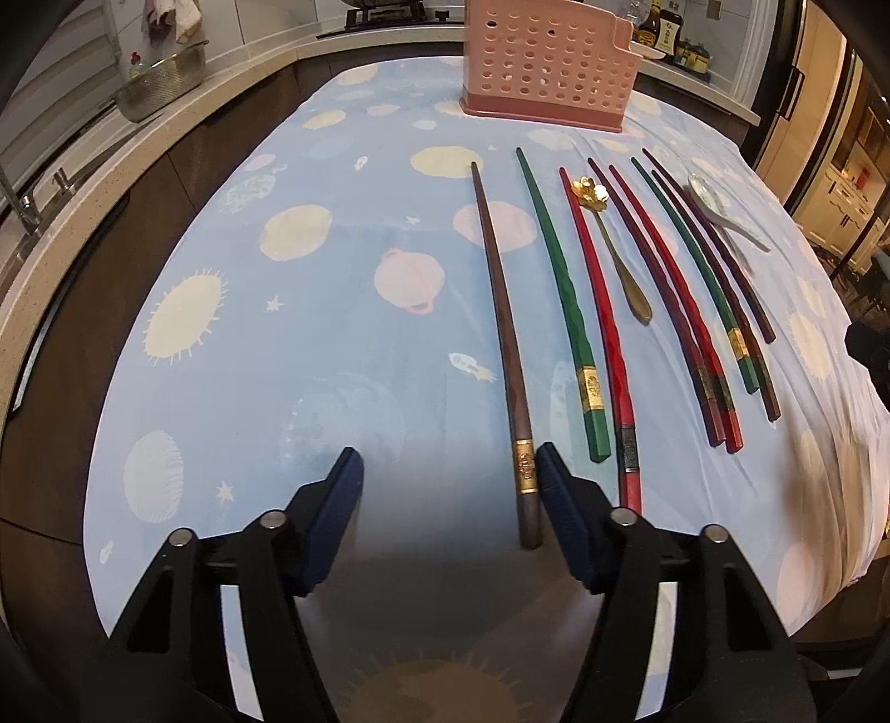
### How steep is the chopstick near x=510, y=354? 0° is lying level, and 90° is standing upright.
1 degree.

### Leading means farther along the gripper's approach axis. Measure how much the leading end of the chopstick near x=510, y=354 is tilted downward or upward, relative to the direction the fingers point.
45 degrees upward.

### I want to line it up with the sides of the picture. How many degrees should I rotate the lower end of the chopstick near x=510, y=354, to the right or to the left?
Turn it 9 degrees to the left.

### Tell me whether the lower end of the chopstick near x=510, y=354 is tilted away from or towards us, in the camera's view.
Towards us.

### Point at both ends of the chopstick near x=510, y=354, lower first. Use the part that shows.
x=533, y=548 and x=472, y=162

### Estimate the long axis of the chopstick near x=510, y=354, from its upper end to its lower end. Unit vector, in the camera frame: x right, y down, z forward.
(0.04, 0.87, -0.49)

